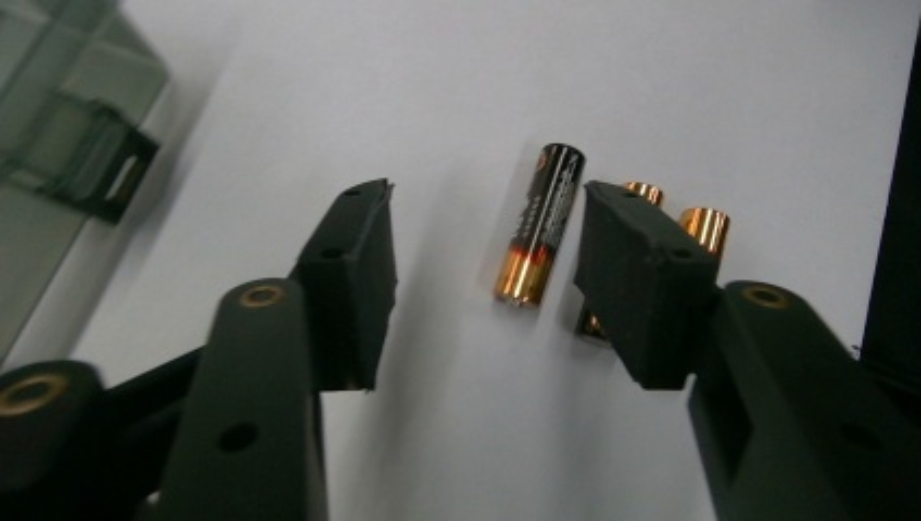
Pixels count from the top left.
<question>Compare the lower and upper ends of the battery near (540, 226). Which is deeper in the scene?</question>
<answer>upper</answer>
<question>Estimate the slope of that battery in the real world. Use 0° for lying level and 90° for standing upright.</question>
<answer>3°</answer>
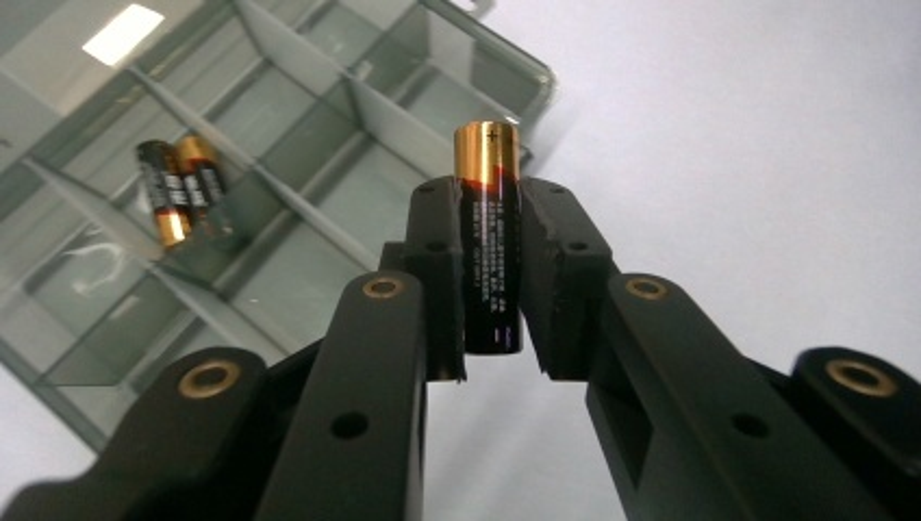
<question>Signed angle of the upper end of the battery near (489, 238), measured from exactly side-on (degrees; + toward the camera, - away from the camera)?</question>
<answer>-6</answer>
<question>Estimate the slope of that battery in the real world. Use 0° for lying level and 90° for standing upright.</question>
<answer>12°</answer>
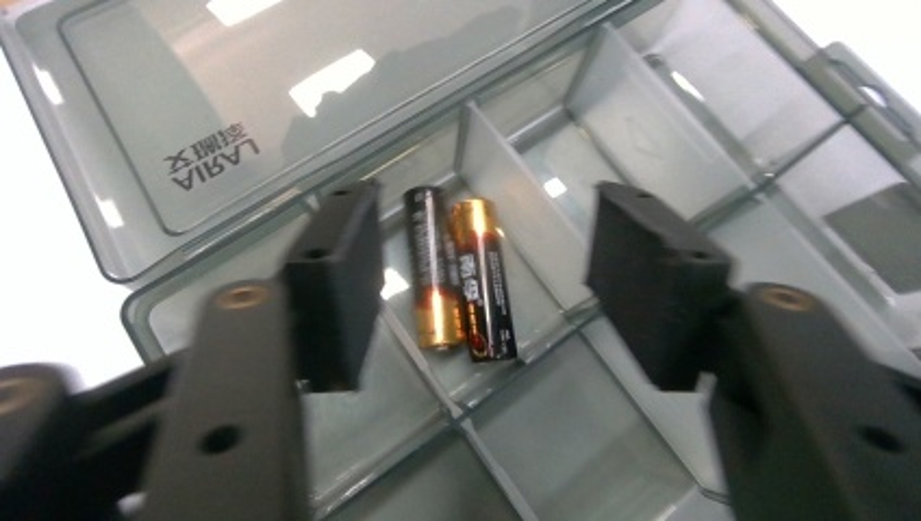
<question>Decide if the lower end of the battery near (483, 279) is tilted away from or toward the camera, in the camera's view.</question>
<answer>toward</answer>
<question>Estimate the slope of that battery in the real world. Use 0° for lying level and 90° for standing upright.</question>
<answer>0°</answer>
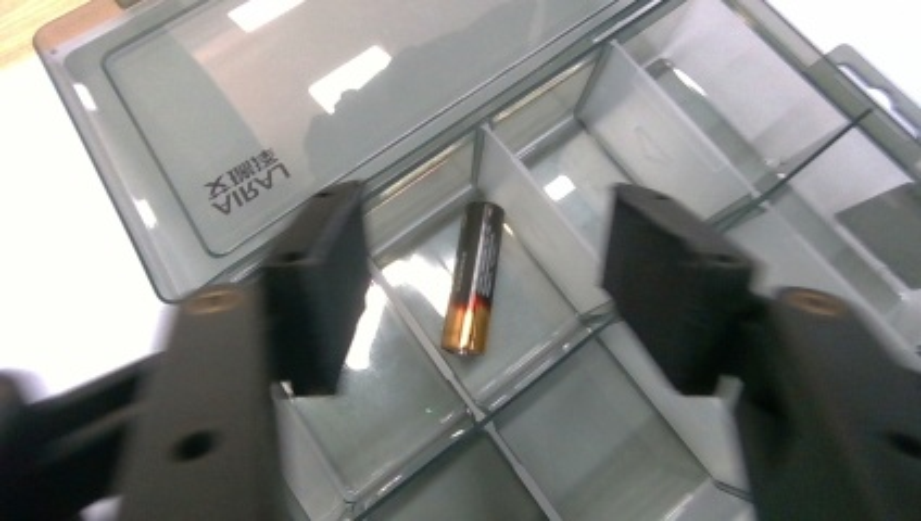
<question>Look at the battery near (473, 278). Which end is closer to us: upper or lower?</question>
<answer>lower</answer>
